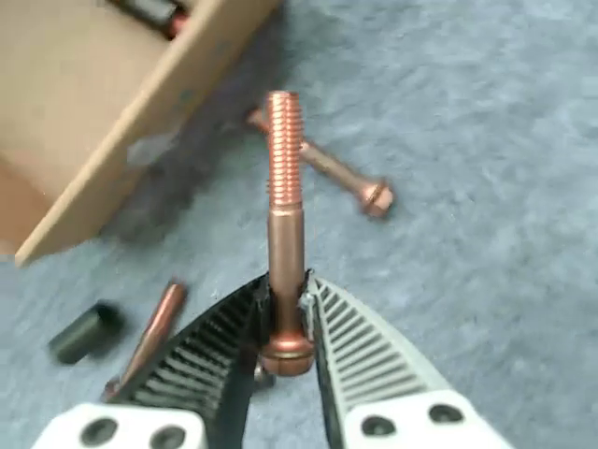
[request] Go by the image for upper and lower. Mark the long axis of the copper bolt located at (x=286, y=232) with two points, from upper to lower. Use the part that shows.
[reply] (x=285, y=92) and (x=288, y=375)
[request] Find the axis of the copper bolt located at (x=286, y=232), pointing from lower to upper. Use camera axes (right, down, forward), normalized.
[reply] [-0.01, -1.00, -0.06]
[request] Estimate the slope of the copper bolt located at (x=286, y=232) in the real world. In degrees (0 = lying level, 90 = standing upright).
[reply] 7 degrees
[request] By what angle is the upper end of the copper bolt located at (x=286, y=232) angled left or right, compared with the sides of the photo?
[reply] 1 degree left
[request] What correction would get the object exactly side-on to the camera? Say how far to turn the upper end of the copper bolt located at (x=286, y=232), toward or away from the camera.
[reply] turn it 5 degrees away from the camera
